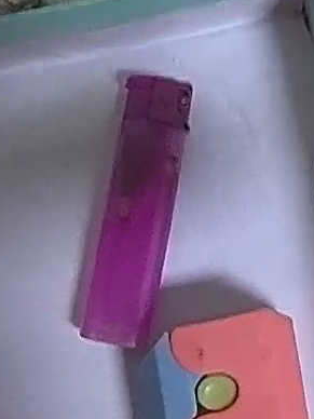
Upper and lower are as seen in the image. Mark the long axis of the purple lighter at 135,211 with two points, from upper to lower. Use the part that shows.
162,75 and 103,345
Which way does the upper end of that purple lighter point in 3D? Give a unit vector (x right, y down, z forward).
x=0.19, y=-0.98, z=0.05
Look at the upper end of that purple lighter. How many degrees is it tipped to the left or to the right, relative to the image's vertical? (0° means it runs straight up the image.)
Right by 12°.
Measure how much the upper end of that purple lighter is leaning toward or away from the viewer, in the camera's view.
Away by 3°.
